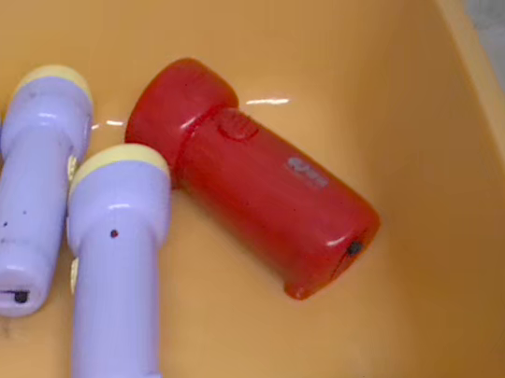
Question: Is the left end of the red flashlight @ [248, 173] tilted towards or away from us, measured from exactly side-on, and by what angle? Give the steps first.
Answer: Ends: left [150, 82]; right [348, 266]
Axis, right to left (right, down, forward): (-0.68, -0.63, 0.37)
Result: 23° away

